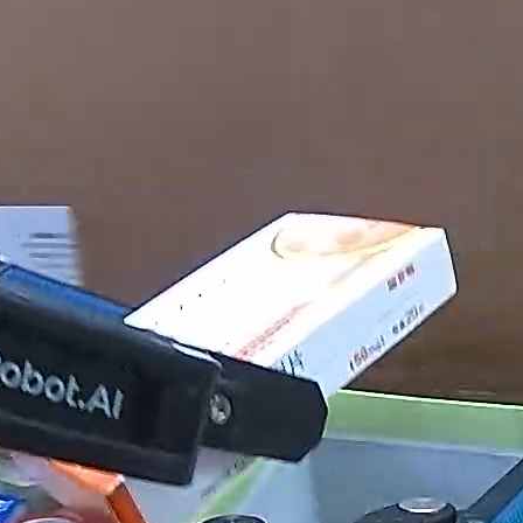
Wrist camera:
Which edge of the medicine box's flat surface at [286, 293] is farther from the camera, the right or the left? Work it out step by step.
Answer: Normal (right, down, forward): [-0.23, -0.90, -0.38]
Result: left
